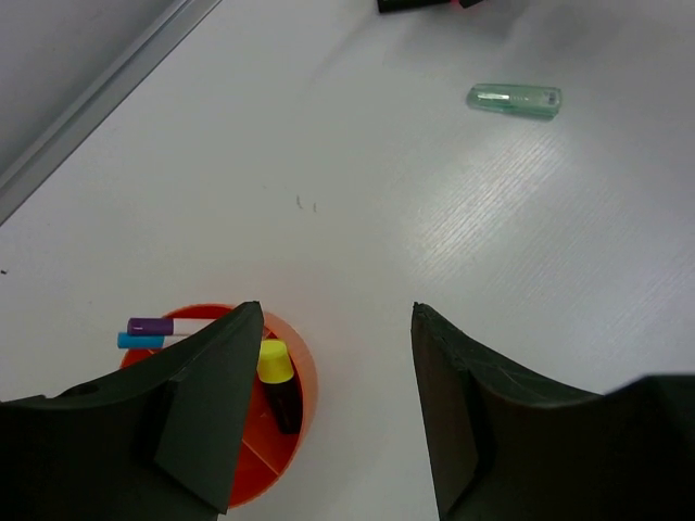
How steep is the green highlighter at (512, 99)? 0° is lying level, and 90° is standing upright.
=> 0°
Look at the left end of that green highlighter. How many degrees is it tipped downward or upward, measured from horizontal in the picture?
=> 7° upward
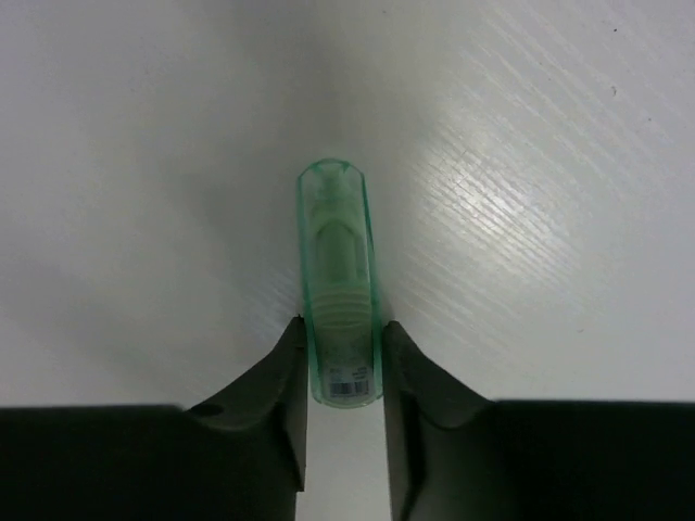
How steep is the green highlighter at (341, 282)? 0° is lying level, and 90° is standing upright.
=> 13°
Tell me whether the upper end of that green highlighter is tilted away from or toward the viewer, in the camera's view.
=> toward the viewer
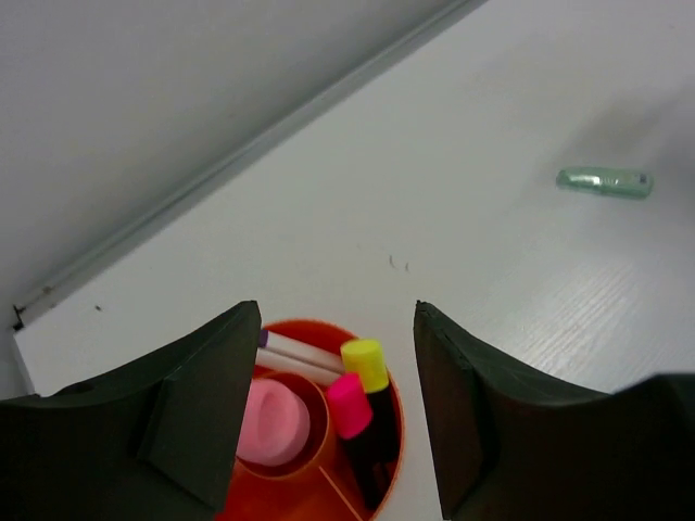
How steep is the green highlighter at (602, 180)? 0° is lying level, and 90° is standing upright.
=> 3°
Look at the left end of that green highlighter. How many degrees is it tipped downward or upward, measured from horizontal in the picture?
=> 6° upward
